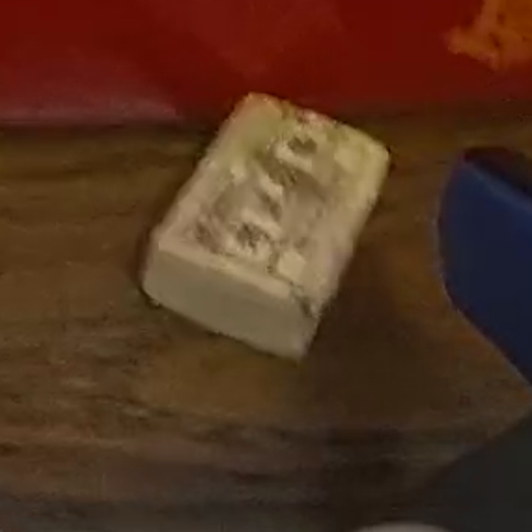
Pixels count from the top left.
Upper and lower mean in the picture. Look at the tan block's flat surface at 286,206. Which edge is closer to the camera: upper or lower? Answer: The lower edge
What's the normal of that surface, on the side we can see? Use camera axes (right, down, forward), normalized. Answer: x=0.24, y=-0.53, z=-0.81
